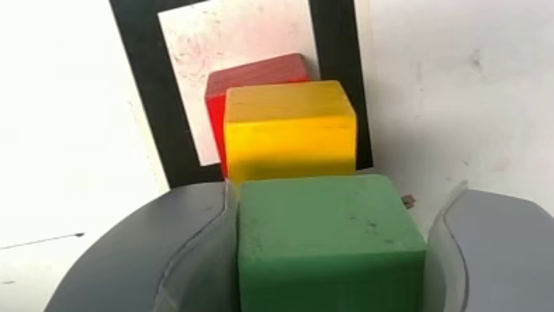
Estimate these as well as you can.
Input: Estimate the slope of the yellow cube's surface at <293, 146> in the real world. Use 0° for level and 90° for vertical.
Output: 3°
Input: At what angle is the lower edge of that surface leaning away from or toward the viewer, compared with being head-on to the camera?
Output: 19° away
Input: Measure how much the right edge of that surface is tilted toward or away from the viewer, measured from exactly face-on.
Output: 3° away
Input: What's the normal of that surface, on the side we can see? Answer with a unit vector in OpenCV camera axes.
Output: [0.02, 0.34, -0.94]
